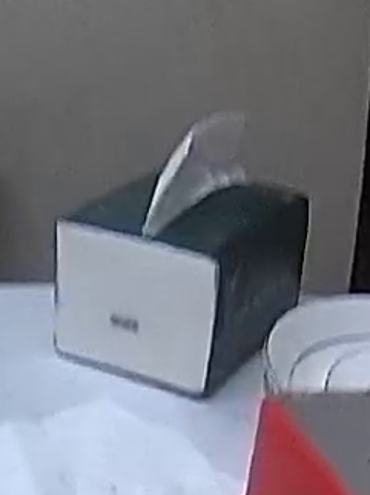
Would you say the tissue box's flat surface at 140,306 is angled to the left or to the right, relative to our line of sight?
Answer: to the left
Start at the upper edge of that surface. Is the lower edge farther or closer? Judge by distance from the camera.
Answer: farther
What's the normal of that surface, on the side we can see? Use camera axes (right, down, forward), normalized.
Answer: (-0.39, 0.27, -0.88)
